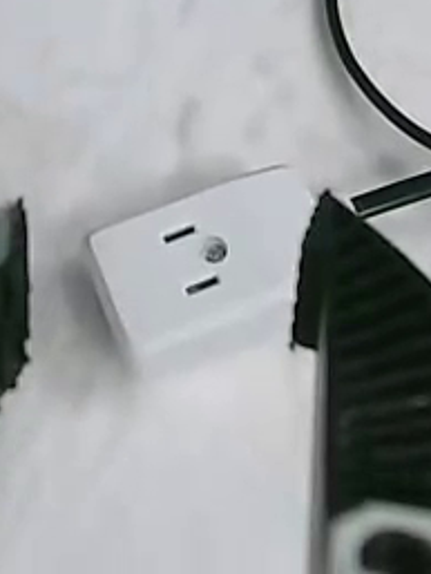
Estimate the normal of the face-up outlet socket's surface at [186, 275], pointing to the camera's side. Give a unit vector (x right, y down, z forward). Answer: (0.08, -0.35, -0.93)
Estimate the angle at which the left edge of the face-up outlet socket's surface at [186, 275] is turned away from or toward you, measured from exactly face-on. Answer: toward me by 3°
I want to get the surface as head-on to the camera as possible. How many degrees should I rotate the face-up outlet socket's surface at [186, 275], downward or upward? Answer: turn it downward by 21°
